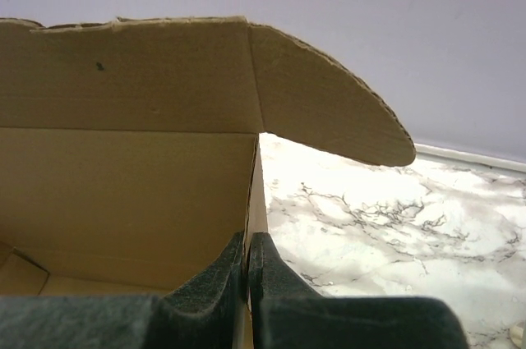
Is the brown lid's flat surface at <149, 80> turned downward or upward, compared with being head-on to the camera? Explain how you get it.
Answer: Normal (right, down, forward): (-0.15, 0.82, -0.55)
Result: downward
